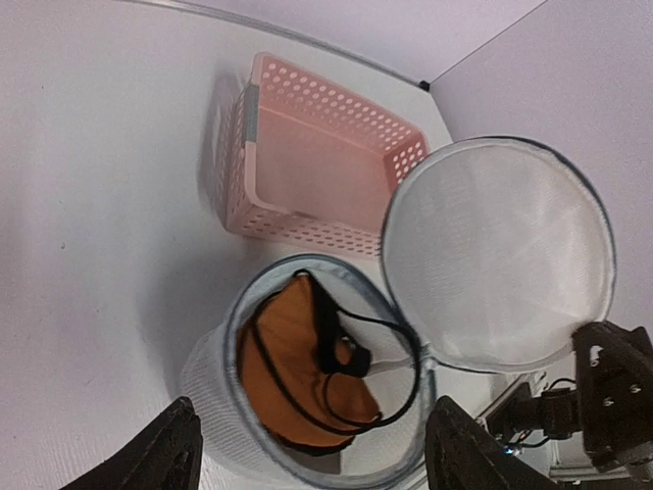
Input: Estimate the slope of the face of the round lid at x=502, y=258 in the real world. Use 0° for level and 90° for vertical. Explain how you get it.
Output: Normal (right, down, forward): x=-0.56, y=0.30, z=-0.77
Up: x=0.59, y=-0.33, z=-0.74
Result: 82°
